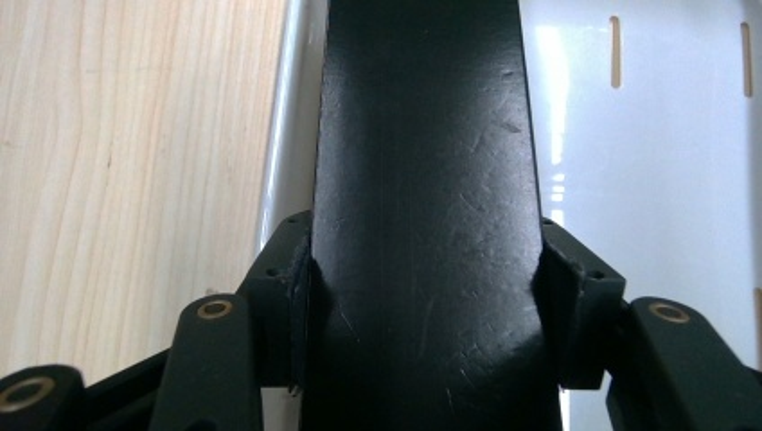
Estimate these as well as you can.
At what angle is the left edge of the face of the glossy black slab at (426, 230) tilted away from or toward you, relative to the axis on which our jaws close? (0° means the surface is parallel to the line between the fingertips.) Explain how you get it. Normal (right, down, forward): x=-0.03, y=-0.29, z=-0.96
Line between the fingertips: x=1.00, y=0.00, z=0.00
Result: 2° away
